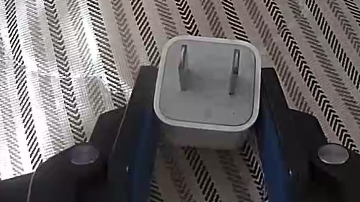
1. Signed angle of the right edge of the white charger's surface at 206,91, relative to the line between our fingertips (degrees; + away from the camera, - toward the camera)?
2
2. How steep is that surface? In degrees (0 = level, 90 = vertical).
4 degrees
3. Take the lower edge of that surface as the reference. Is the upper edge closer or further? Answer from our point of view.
further
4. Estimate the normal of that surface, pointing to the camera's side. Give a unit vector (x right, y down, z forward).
[-0.02, -0.23, -0.97]
